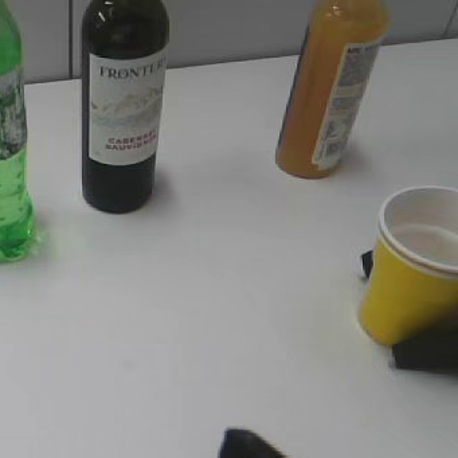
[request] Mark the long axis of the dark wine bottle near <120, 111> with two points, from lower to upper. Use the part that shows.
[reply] <114, 211> and <126, 0>
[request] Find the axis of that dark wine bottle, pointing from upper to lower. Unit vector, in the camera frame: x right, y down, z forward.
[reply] x=-0.16, y=0.70, z=0.69
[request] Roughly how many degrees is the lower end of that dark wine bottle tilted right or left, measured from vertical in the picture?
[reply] 3 degrees left.
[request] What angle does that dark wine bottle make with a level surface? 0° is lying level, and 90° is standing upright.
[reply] 85 degrees.
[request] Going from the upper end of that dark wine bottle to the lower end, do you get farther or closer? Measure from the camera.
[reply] Farther.
